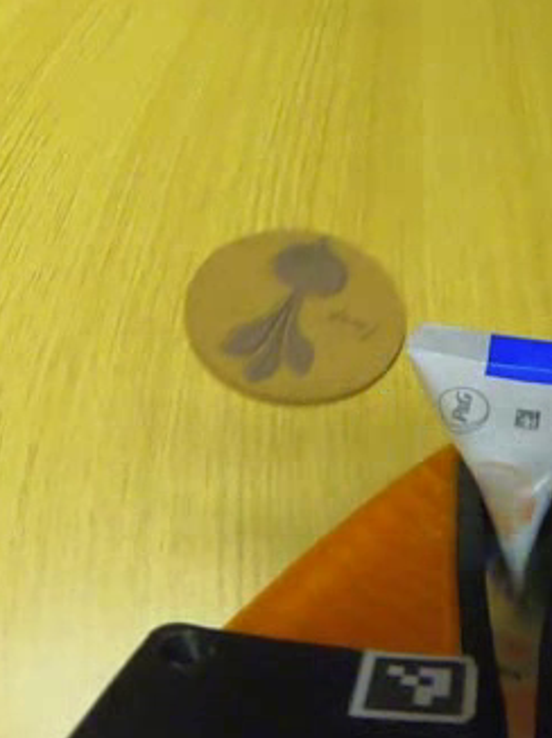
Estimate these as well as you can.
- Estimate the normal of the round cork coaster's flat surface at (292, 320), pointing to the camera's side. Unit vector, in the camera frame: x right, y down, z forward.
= (0.01, -0.47, -0.88)
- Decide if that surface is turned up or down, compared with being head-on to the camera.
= Up
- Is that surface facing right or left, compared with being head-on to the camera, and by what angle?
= Right by 2 deg
